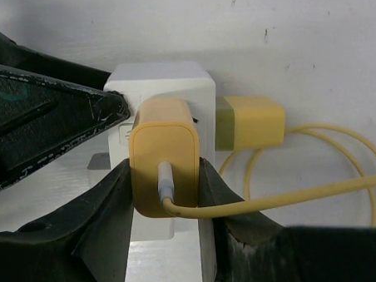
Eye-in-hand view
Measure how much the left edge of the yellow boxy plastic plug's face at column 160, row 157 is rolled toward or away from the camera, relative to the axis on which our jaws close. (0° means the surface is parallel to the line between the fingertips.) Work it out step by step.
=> Normal (right, down, forward): (0.06, 0.25, -0.97)
Line between the fingertips: (1.00, 0.00, 0.02)
Result: 3° toward
